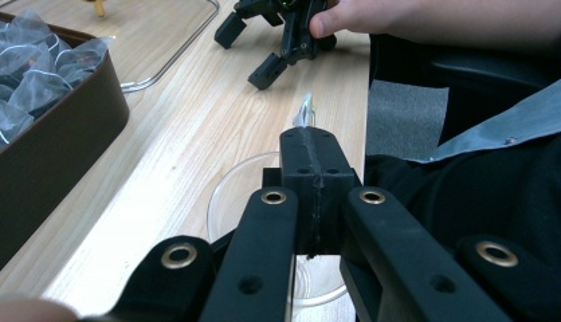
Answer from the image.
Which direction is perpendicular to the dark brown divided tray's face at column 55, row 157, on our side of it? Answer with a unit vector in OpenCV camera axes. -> (0.96, 0.26, -0.06)
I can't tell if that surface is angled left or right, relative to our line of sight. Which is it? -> Right.
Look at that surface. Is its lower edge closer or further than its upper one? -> Further.
